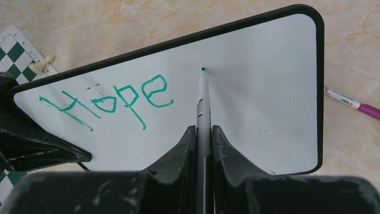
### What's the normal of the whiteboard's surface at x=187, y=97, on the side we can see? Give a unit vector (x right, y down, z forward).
x=-0.08, y=0.62, z=-0.78

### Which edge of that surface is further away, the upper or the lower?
Lower.

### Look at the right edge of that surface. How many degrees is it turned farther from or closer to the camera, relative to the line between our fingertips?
1° closer.

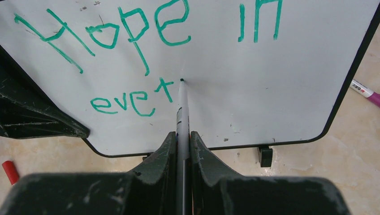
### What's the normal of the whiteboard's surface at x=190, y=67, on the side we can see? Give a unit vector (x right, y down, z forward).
x=-0.03, y=0.69, z=-0.72

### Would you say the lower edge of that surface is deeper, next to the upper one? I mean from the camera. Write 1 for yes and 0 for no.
1

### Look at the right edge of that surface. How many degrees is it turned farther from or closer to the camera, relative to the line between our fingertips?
2° closer.

